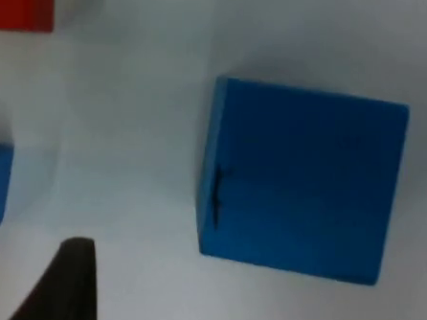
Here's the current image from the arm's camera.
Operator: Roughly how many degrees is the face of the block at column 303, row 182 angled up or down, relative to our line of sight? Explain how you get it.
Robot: Normal (right, down, forward): (0.02, 0.01, -1.00)
Result: Down by 3 deg
